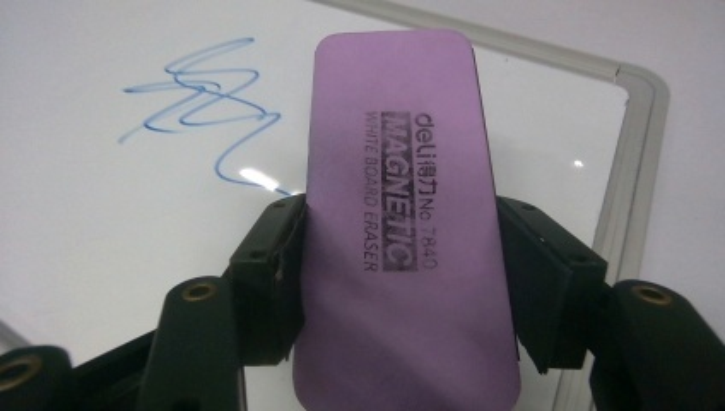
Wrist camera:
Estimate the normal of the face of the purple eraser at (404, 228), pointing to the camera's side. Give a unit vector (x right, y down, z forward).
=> (-0.06, -0.33, -0.94)
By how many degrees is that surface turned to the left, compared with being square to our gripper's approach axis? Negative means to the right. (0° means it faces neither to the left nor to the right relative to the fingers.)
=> 5
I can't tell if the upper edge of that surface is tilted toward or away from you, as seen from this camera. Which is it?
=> Away
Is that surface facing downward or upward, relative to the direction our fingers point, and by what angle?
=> Up by 37°
